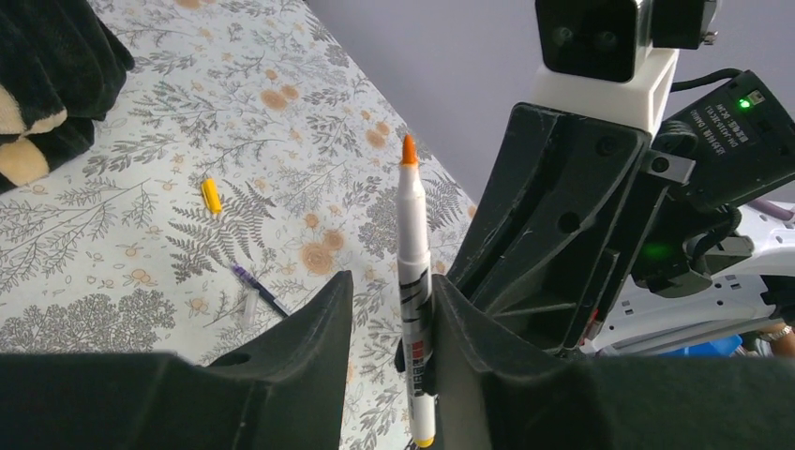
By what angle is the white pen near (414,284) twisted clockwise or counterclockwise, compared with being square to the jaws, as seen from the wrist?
3 degrees counterclockwise.
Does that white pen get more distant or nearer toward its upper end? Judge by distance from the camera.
Nearer.
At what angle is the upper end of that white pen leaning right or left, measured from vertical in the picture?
2 degrees left.
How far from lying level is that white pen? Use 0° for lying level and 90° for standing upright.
46 degrees.
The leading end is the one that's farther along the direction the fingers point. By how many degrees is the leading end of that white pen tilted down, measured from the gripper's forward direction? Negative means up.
-71
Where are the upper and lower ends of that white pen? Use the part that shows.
(409,135) and (420,447)
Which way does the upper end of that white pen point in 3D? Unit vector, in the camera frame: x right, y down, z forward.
x=-0.05, y=-0.86, z=-0.50
